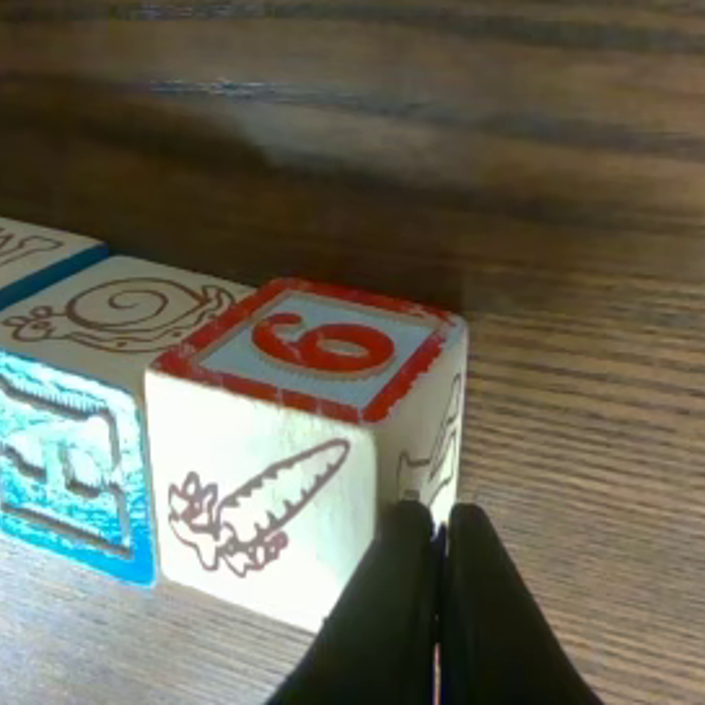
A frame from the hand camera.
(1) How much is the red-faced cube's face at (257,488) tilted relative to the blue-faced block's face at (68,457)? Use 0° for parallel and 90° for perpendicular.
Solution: 1 deg
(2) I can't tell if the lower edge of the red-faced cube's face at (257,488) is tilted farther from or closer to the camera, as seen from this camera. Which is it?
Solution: farther from the camera
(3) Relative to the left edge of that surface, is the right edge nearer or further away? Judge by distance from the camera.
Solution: nearer
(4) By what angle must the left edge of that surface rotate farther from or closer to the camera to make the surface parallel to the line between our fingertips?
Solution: turn it closer to the camera by 20 deg
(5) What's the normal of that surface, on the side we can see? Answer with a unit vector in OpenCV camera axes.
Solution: x=-0.42, y=0.39, z=-0.82
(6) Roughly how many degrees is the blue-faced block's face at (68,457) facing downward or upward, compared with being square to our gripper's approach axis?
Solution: upward by 7 deg
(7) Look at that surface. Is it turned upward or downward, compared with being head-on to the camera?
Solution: downward
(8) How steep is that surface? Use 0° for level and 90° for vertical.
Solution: 2 deg
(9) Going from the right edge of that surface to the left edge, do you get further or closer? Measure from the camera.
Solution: further
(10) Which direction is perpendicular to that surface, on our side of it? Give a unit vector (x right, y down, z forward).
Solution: x=-0.44, y=0.40, z=-0.81
